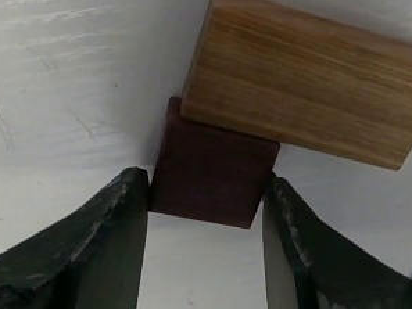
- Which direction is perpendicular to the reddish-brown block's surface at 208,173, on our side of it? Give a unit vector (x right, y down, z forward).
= [-0.02, 0.58, -0.81]
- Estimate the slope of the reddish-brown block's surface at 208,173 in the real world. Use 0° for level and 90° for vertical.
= 2°
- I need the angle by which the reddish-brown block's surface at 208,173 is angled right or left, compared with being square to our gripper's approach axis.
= right by 1°
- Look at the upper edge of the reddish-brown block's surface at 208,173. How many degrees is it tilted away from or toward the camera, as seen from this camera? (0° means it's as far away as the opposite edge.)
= toward by 38°
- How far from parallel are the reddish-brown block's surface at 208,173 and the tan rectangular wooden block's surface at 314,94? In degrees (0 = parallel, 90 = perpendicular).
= 2°
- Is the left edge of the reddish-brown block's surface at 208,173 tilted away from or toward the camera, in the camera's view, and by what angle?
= away by 1°
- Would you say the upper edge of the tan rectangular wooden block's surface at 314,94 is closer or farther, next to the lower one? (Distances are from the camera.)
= closer
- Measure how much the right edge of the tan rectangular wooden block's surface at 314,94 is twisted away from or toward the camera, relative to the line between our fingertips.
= away by 2°
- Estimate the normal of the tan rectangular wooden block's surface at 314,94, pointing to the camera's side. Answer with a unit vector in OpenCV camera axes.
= [-0.01, 0.56, -0.83]
